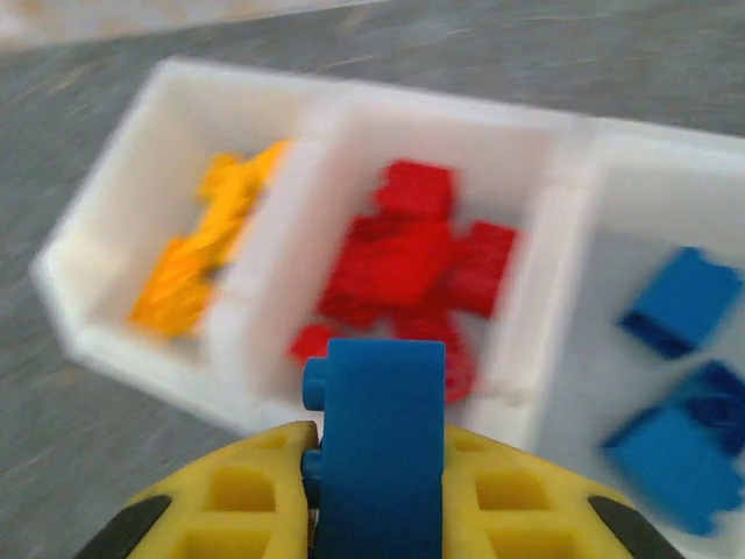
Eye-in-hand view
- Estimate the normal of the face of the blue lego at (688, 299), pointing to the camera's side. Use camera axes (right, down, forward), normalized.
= [-0.24, -0.35, -0.90]
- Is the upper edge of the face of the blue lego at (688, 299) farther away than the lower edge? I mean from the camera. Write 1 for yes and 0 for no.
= 1
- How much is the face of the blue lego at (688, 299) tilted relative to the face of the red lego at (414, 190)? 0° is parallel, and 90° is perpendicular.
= 2 degrees
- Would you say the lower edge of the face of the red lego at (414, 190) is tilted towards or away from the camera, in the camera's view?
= towards the camera
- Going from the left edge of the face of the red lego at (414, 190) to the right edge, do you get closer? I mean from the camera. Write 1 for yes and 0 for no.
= 1
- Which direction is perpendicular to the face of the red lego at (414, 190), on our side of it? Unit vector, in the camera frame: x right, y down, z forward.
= [-0.21, -0.35, -0.91]
